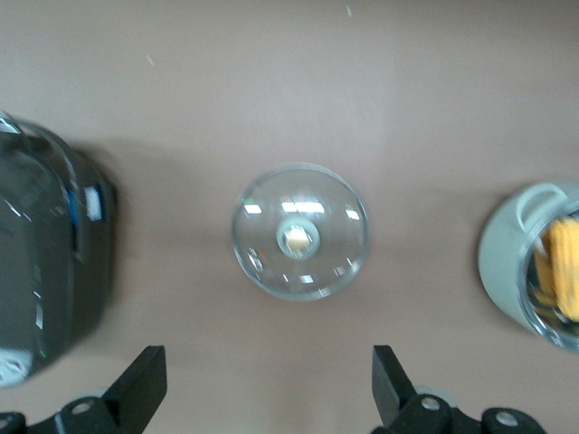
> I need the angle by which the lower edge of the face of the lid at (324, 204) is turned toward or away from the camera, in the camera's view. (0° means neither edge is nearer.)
6 deg away
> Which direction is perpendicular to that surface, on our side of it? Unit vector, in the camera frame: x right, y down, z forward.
[-0.06, 0.14, -0.99]
